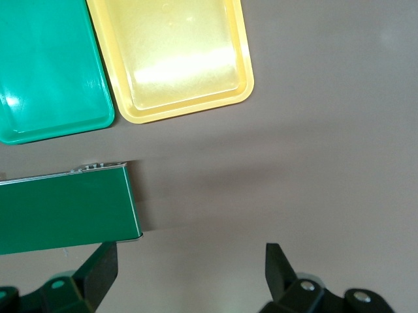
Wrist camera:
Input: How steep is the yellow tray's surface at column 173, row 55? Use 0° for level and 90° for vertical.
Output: 0 degrees
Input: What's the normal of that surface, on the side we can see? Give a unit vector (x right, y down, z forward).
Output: (-0.02, 0.24, -0.97)
